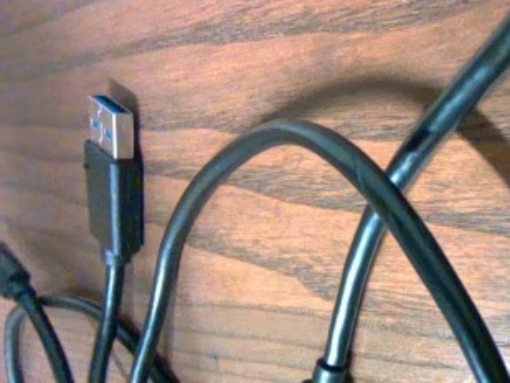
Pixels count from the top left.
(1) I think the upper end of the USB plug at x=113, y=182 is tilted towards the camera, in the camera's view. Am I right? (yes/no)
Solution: yes
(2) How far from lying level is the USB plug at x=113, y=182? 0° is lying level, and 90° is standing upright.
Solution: 2°
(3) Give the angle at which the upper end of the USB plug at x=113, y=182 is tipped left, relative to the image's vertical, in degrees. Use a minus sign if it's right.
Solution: 5
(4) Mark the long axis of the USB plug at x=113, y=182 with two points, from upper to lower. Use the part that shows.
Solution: x=105, y=96 and x=121, y=264
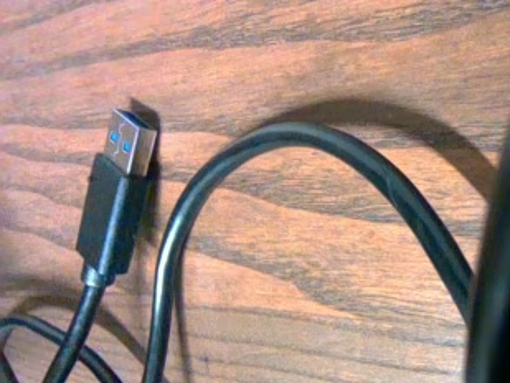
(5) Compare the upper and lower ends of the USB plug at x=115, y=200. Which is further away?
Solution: the lower end
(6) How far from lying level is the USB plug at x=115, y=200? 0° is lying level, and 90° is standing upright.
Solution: 7°
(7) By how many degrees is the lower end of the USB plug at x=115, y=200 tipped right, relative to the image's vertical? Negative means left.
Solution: -13
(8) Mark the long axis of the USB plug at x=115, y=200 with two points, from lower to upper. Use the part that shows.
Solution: x=95, y=285 and x=135, y=114
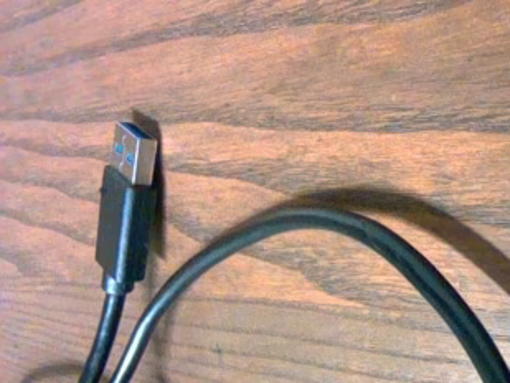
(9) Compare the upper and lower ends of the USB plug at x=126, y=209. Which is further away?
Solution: the lower end
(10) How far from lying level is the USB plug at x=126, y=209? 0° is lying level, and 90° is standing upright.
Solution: 8°
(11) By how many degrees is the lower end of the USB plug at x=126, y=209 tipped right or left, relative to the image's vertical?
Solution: 6° left
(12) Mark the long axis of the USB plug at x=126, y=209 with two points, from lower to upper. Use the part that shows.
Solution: x=117, y=293 and x=135, y=123
